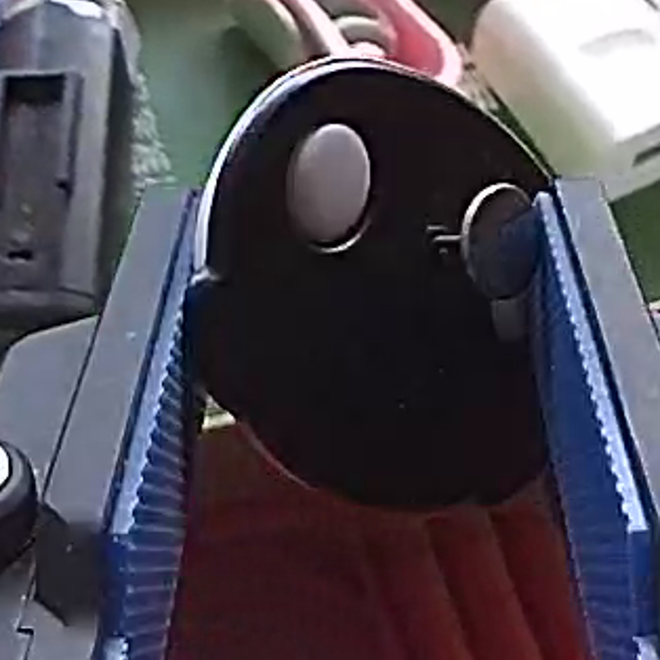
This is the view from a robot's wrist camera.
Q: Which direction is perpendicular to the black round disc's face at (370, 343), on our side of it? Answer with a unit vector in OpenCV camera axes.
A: x=0.13, y=0.10, z=-0.99
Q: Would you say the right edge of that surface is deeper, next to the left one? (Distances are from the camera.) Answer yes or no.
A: yes
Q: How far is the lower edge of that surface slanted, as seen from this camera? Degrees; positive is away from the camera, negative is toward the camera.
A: 6
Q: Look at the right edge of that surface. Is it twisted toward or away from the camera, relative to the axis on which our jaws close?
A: away
